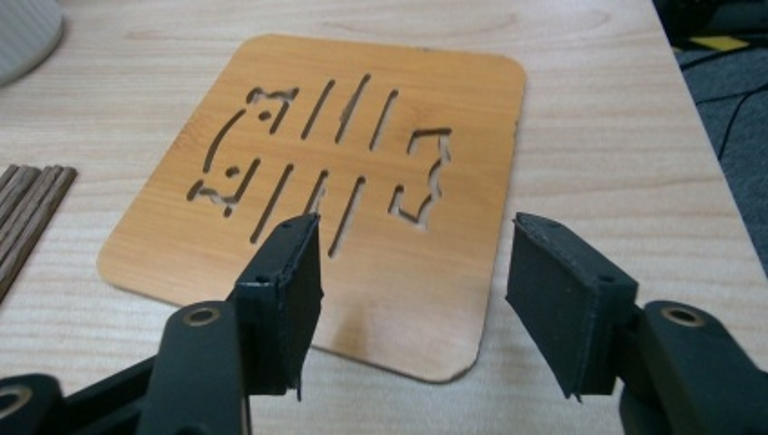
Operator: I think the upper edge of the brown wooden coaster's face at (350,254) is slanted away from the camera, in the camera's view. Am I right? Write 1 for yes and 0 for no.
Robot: 1
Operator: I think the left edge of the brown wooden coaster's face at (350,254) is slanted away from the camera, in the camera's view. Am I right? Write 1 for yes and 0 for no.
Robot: 1
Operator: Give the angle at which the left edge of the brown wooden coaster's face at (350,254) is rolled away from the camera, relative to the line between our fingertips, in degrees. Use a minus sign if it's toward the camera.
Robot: 7
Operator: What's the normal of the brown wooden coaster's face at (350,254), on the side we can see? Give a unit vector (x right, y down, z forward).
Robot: (-0.11, -0.49, -0.86)
